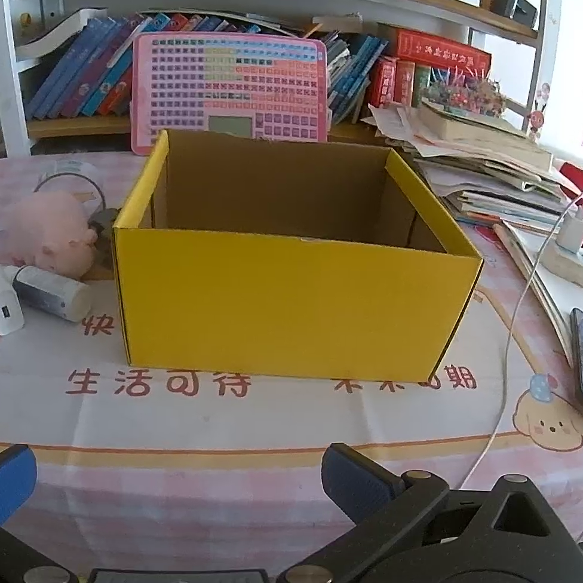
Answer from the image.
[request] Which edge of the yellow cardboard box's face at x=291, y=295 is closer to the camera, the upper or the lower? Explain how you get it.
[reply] Normal (right, down, forward): [0.09, 0.61, -0.79]
Result: upper
